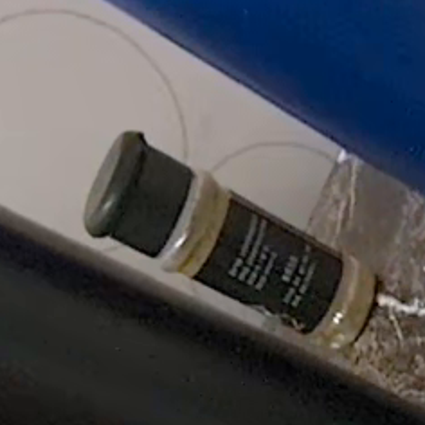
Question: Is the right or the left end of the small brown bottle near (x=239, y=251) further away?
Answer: The right end.

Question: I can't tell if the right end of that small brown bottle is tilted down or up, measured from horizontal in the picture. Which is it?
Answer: Down.

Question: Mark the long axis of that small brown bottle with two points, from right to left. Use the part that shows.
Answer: (x=369, y=320) and (x=97, y=175)

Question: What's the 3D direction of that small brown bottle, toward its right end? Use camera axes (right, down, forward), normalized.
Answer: (0.87, 0.43, 0.23)

